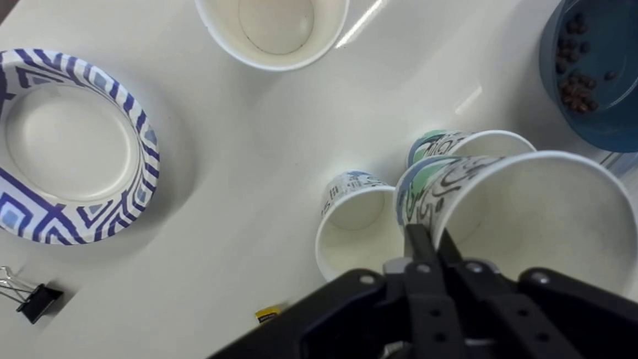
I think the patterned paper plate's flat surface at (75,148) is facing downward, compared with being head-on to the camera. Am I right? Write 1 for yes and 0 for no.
1
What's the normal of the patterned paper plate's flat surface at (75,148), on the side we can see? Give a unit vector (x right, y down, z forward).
(0.06, 0.26, -0.96)
